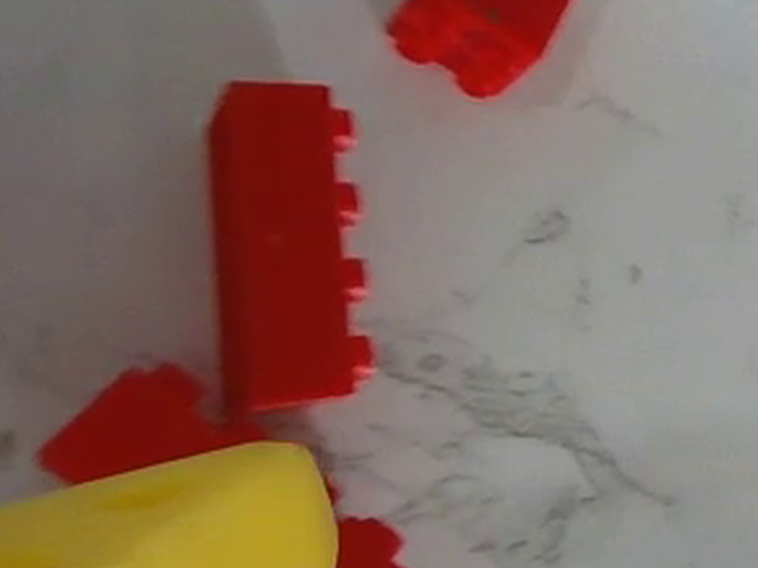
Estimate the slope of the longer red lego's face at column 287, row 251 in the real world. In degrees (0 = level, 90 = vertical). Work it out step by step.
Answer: Normal (right, down, forward): [0.22, -0.15, -0.96]
Up: [0.23, -0.15, -0.96]
Result: 1°
